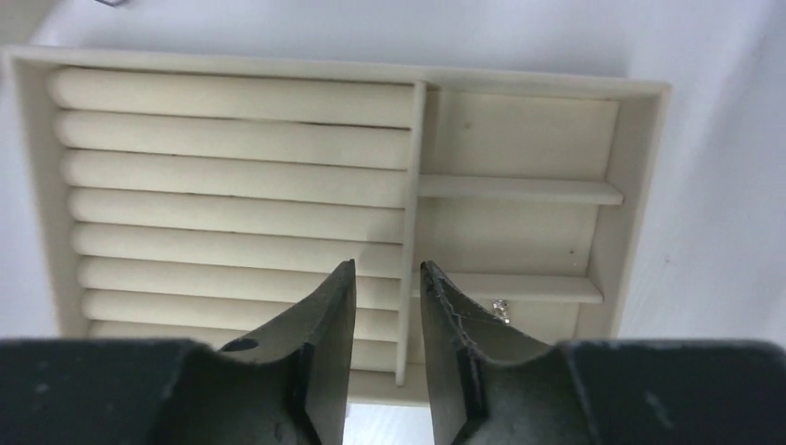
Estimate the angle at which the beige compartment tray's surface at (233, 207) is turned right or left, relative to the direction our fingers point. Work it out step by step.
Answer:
Normal (right, down, forward): x=-0.03, y=0.27, z=-0.96
Fingers: x=0.00, y=-0.77, z=0.63
Result: 2 deg left
